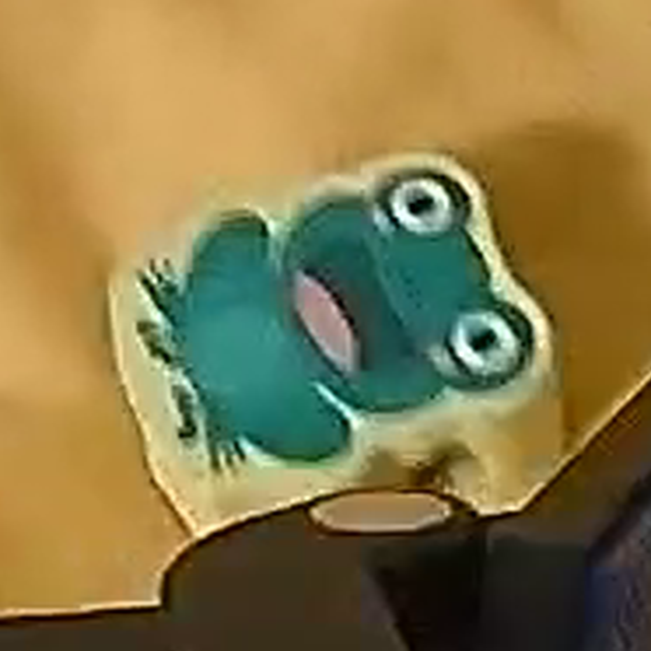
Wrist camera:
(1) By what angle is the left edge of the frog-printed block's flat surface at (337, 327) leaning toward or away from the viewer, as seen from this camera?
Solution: Away from the viewer by 8 degrees.
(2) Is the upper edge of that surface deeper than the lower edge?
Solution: Yes.
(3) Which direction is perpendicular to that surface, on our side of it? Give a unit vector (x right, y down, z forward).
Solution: (-0.12, -0.47, -0.87)
